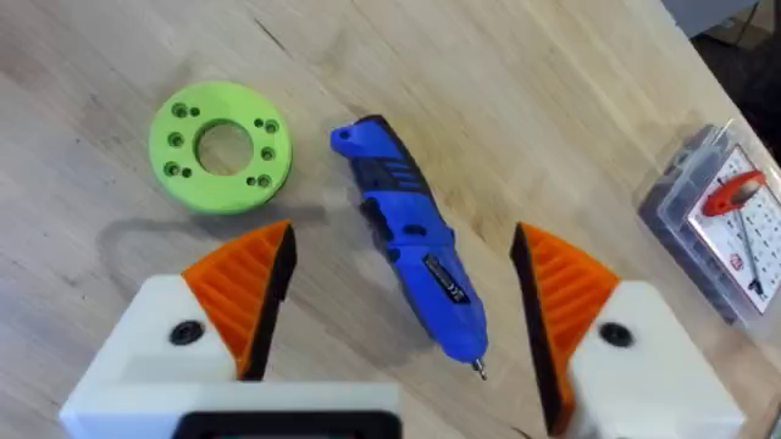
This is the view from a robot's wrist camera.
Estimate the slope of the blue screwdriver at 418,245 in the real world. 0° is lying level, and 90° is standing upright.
8 deg
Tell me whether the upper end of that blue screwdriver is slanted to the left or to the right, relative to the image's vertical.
left
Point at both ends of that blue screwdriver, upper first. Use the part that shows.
358,117 and 481,379
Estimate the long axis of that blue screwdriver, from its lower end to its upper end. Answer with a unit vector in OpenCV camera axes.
[-0.42, -0.91, -0.01]
